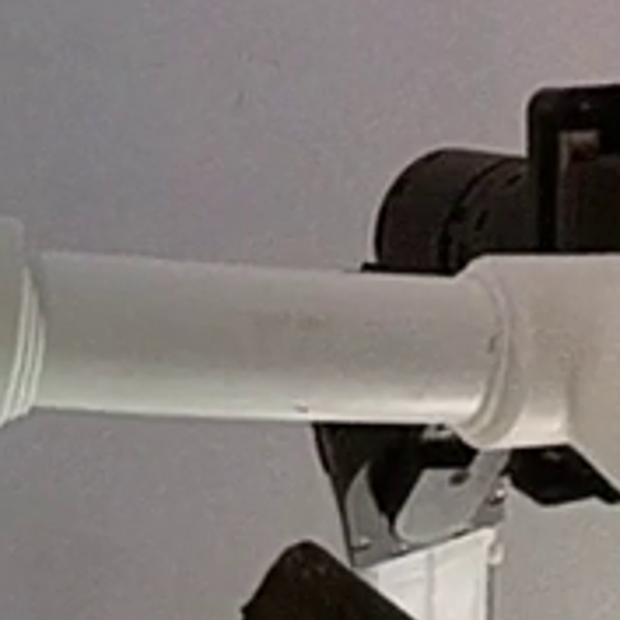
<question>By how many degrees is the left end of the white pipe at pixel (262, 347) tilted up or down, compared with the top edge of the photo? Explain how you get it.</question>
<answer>Ends: left (28, 335); right (496, 351)
Result: 2 deg up</answer>
